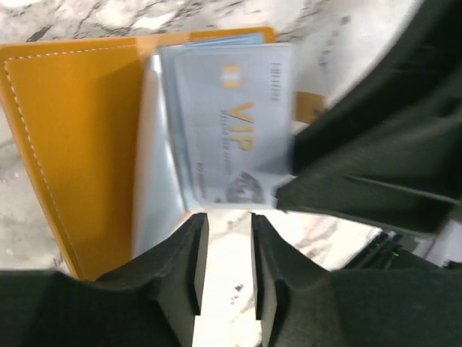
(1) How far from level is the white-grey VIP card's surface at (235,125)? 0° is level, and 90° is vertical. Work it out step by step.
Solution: Normal (right, down, forward): x=-0.12, y=0.45, z=-0.88
Up: x=0.58, y=0.30, z=-0.76
Result: 43°
